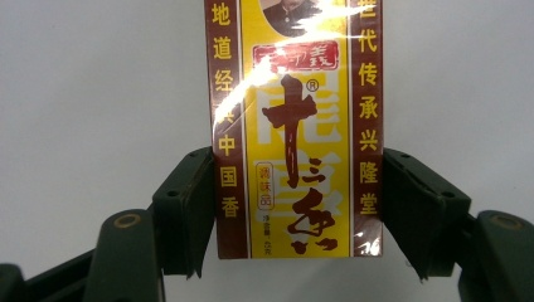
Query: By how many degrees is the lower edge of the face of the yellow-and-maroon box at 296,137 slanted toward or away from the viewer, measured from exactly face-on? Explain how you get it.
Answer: Normal (right, down, forward): (-0.05, 0.10, -0.99)
Result: 3° away
